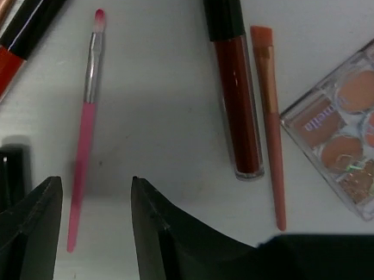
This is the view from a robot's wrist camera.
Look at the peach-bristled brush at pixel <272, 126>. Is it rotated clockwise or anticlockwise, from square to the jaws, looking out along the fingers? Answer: Anticlockwise
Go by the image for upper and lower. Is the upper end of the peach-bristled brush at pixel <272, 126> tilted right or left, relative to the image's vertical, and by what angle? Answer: 7 degrees left
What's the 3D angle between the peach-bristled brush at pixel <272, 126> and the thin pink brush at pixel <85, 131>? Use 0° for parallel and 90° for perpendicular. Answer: 24 degrees
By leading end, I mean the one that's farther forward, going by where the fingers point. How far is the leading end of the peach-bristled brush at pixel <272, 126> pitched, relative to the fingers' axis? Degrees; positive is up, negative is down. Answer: 62
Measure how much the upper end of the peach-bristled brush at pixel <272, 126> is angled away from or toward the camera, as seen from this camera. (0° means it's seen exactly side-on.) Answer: 26 degrees toward the camera
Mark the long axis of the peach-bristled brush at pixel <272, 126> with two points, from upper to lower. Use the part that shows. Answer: <260, 24> and <283, 230>
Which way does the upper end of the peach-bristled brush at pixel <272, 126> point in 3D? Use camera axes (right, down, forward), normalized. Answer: [-0.18, -0.90, -0.41]
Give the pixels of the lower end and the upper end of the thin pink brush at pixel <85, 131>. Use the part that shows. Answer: <70, 252> and <100, 9>
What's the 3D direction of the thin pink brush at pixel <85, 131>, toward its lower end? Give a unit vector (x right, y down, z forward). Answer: [-0.21, 0.93, 0.31]
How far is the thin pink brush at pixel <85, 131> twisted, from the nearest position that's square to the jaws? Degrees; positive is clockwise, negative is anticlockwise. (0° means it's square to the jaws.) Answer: 9
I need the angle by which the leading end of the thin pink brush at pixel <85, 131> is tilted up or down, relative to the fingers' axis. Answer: 61 degrees up
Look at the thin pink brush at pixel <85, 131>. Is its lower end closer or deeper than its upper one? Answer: Deeper
